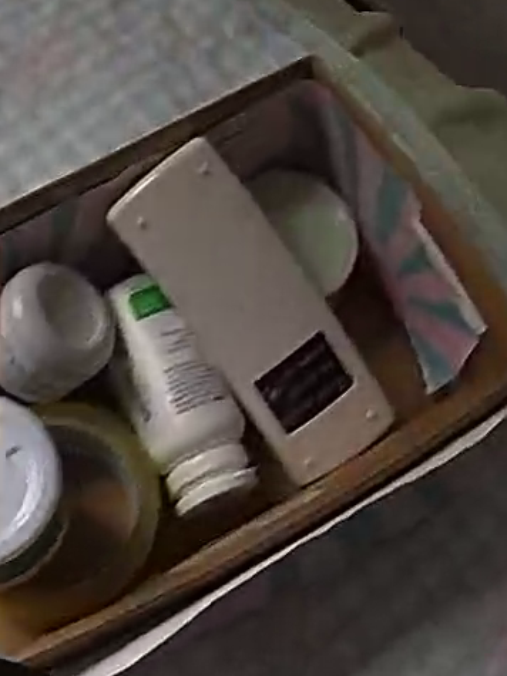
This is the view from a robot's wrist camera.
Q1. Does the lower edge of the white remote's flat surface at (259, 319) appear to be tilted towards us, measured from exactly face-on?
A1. No

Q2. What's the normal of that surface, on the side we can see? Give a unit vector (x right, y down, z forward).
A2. x=0.11, y=0.19, z=-0.98

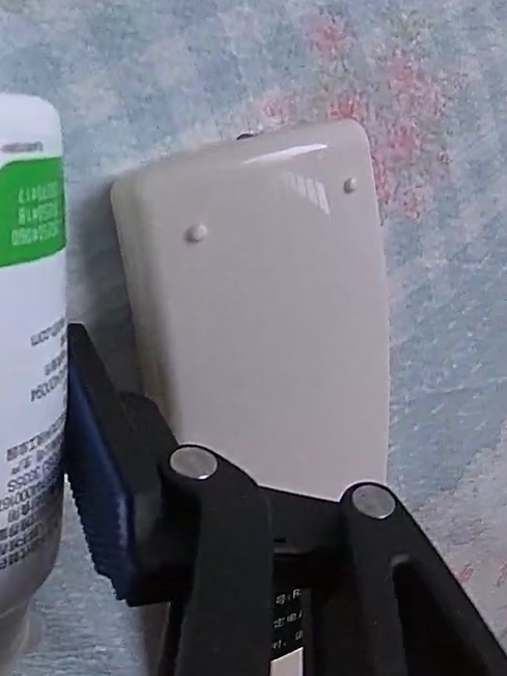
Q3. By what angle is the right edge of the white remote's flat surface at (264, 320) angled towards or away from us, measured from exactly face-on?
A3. 35° away

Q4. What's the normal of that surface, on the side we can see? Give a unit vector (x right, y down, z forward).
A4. x=0.55, y=0.26, z=-0.80

